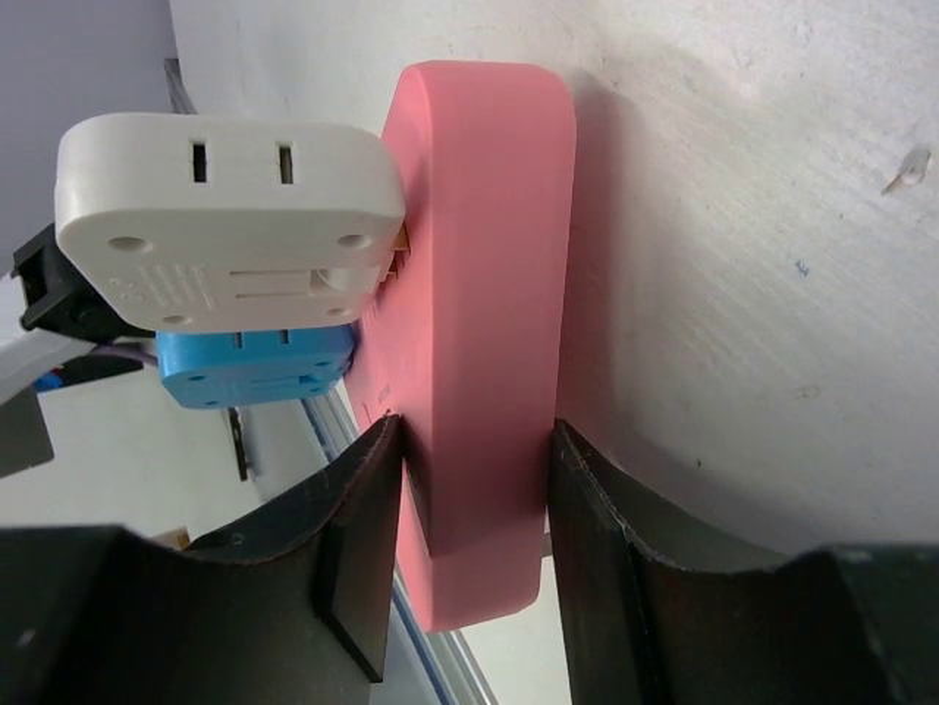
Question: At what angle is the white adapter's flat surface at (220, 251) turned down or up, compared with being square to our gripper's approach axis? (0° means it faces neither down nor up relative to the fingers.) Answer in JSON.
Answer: {"direction": "down", "degrees": 24}

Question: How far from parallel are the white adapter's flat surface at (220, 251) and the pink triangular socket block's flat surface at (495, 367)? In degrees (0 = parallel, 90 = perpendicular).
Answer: 51 deg.

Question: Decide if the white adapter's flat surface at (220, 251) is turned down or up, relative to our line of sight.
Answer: Down.

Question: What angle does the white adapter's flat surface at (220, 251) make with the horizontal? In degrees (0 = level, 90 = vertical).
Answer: 77 deg.

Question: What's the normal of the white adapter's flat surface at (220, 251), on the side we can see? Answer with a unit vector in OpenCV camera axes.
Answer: [0.16, 0.94, -0.29]

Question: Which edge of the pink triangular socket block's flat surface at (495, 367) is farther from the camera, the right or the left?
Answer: The right edge.

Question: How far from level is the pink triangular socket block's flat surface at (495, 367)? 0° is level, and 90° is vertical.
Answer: 73 deg.

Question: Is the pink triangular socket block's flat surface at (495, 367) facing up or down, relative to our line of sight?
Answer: Down.

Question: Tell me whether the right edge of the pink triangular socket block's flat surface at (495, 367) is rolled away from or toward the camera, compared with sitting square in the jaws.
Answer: Away.

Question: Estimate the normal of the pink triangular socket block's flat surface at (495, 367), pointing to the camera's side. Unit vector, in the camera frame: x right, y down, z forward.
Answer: [0.26, 0.35, -0.90]

